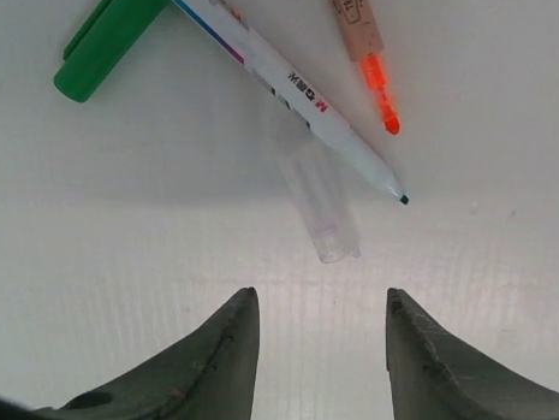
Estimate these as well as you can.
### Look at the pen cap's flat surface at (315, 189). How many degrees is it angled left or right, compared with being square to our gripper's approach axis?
3° right

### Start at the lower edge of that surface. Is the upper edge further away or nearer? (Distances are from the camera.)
nearer

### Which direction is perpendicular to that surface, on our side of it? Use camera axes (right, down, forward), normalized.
(-0.04, 0.32, -0.95)

